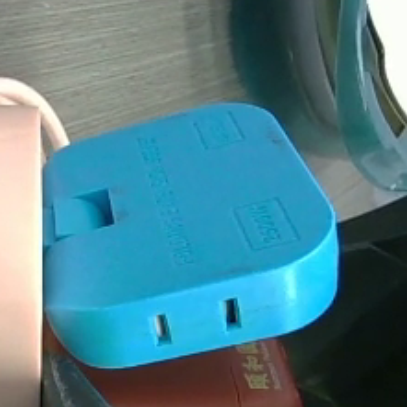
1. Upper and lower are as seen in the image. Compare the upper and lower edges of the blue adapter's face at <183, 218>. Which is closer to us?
lower
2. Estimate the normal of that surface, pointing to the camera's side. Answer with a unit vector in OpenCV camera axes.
[-0.11, -0.79, -0.60]
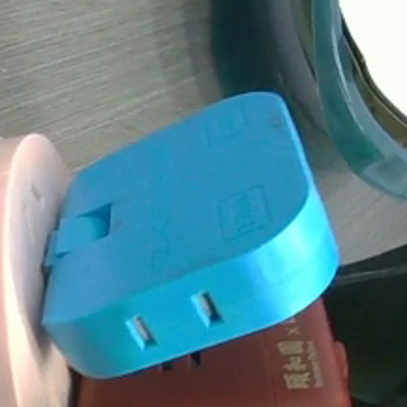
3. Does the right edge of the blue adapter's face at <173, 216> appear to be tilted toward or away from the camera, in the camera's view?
toward
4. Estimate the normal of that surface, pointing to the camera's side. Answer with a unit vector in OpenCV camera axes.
[-0.36, -0.80, -0.48]
